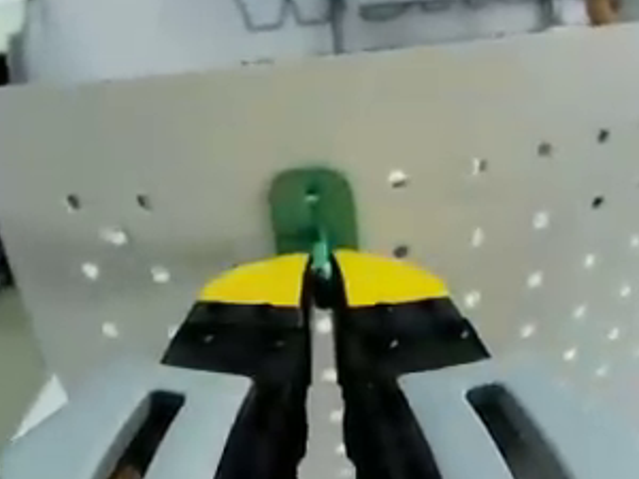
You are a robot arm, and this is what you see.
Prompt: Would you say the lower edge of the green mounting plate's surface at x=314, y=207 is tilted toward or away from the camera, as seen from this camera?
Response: away from the camera

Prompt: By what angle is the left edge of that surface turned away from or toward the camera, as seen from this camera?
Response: 0°

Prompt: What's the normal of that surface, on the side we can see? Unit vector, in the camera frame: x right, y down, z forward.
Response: x=0.00, y=0.38, z=-0.92

